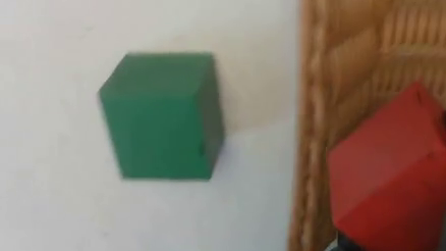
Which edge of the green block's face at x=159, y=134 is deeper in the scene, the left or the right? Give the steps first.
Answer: Normal (right, down, forward): x=-0.18, y=0.49, z=-0.85
Result: Left.
